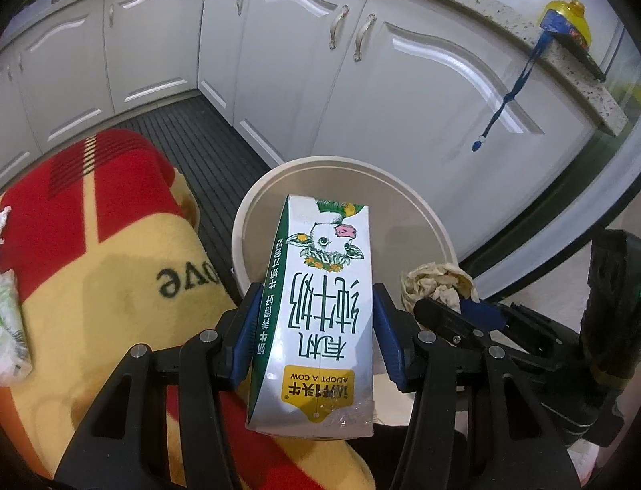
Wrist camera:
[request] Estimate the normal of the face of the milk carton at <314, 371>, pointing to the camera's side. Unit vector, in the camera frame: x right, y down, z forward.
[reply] x=0.18, y=-0.43, z=-0.88
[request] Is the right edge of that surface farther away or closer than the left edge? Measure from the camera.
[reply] Farther away.
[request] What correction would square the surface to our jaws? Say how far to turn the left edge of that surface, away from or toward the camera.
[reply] Turn it away from the camera by 9 degrees.
